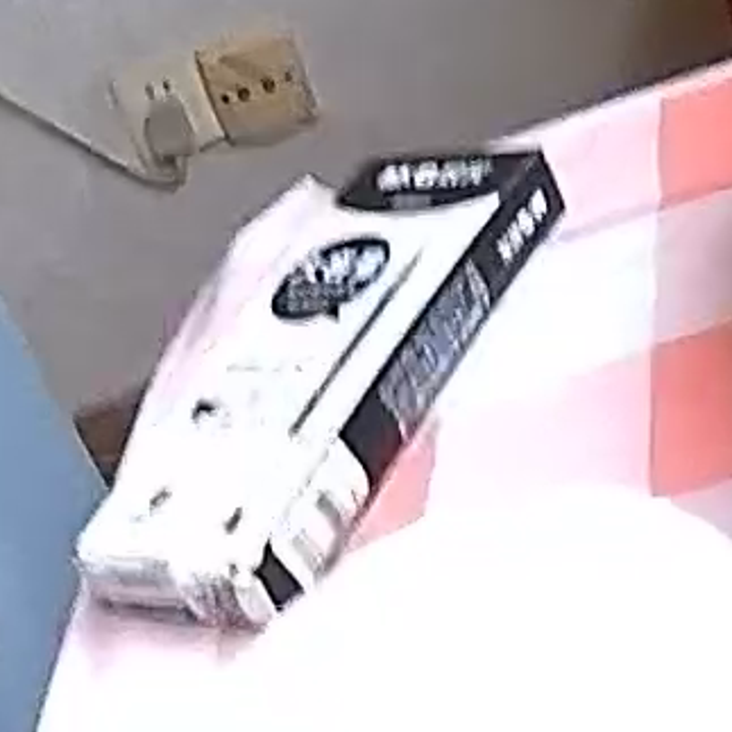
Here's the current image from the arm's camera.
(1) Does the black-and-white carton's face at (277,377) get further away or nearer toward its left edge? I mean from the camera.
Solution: further away
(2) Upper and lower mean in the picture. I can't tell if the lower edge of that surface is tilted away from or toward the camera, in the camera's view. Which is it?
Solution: toward the camera
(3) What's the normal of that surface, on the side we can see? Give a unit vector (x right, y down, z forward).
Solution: [-0.42, -0.75, -0.51]
